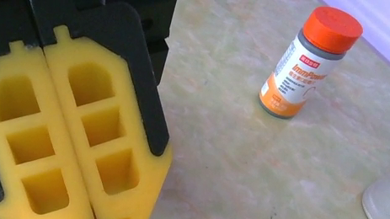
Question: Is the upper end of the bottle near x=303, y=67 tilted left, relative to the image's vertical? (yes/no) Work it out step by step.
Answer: Ends: upper x=342, y=11; lower x=271, y=114
Result: no

